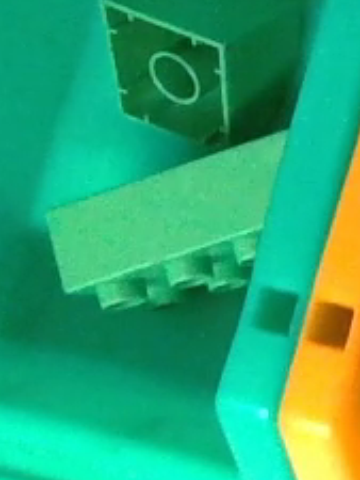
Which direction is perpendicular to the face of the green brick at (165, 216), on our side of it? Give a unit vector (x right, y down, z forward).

(-0.51, -0.09, -0.85)

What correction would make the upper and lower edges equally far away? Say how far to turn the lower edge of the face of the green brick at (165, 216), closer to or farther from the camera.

Turn it 8° farther from the camera

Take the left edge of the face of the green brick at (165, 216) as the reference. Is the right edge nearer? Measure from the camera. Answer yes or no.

Yes

